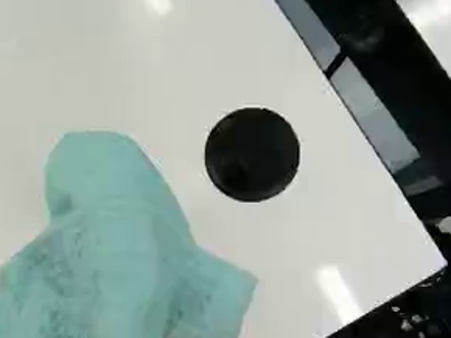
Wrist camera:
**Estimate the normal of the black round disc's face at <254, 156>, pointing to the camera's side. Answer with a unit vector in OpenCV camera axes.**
(0.17, -0.26, -0.95)

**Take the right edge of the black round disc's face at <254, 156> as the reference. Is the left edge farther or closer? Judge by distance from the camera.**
closer

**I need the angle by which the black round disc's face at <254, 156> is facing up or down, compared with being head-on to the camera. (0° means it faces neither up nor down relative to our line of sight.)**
up by 17°

